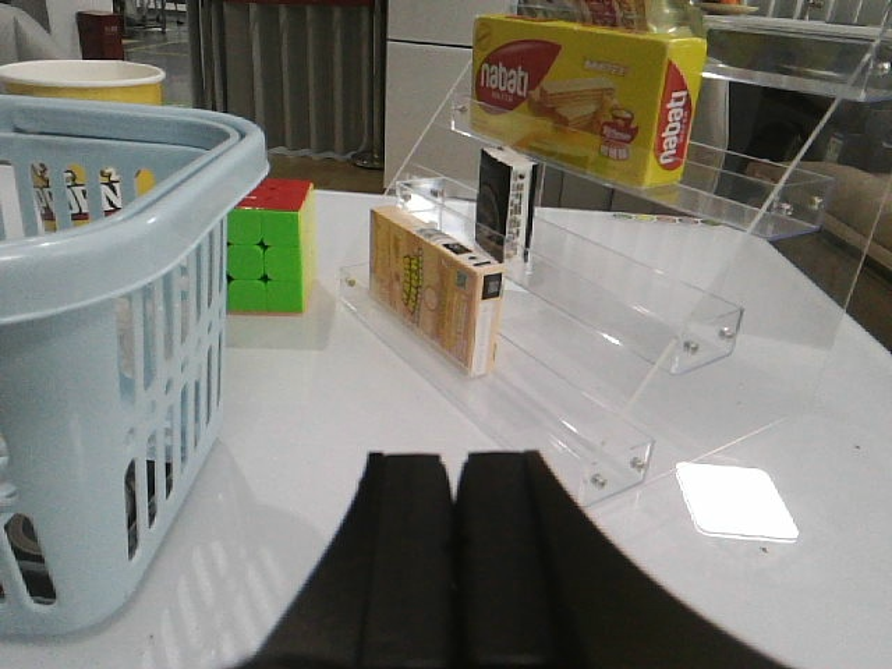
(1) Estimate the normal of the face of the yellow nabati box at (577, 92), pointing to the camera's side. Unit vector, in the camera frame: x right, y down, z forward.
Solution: (-0.82, 0.25, -0.51)
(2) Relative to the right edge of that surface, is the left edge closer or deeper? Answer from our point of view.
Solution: Deeper
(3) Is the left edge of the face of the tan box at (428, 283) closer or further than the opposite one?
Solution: Further
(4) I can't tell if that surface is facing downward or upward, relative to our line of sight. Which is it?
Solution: Down
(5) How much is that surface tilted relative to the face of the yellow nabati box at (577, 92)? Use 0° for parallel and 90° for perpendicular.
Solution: 3 degrees
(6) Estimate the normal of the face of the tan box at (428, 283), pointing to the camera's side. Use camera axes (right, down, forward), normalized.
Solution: (-0.83, 0.21, -0.51)
